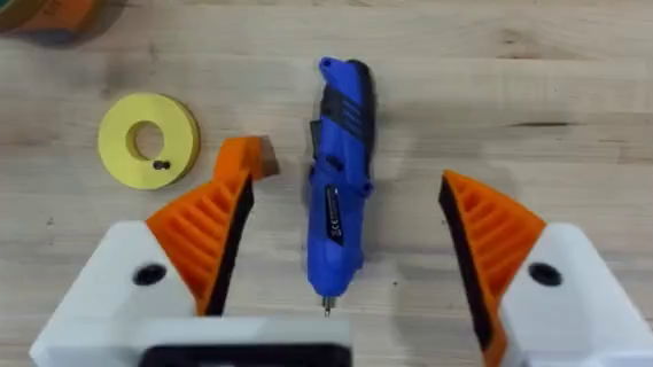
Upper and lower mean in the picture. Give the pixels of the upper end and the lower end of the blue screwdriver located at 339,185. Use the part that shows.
351,59 and 327,316

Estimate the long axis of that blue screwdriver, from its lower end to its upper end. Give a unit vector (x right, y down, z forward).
[0.09, -0.99, -0.05]

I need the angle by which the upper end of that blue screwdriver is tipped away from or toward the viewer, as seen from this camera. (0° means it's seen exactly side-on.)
Toward by 3 degrees

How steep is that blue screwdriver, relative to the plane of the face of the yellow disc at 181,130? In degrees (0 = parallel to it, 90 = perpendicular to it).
4 degrees

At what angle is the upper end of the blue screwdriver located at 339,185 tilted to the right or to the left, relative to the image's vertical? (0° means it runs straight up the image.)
Right by 5 degrees

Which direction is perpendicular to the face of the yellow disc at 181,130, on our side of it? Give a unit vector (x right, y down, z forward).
[-0.08, 0.10, -0.99]

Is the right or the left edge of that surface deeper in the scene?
Left

